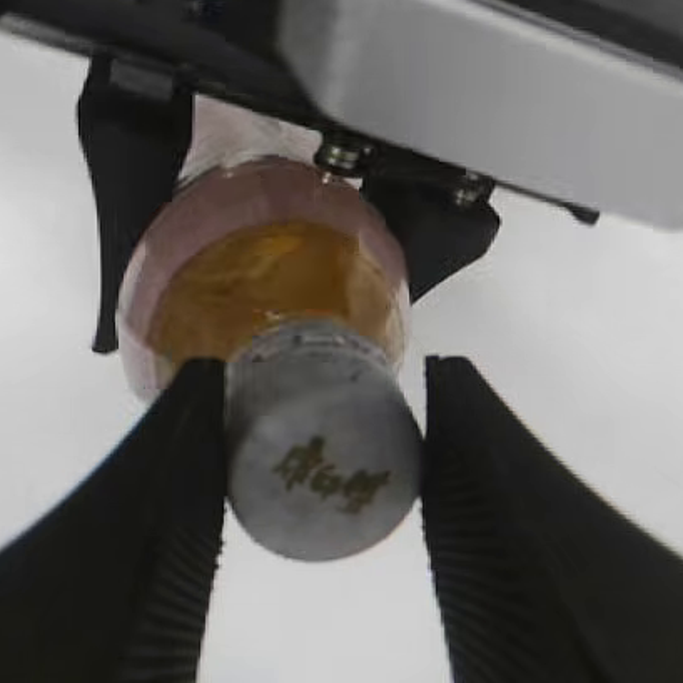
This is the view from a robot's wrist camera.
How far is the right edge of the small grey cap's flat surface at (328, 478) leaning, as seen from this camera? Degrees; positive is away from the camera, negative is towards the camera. 5
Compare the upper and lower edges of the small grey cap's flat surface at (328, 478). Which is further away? the lower edge
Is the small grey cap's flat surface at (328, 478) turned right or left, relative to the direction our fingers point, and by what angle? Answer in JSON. {"direction": "right", "degrees": 4}
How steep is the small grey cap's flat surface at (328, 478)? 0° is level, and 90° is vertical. 10°
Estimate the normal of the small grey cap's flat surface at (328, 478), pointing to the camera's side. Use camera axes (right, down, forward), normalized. (0.10, 0.33, -0.94)
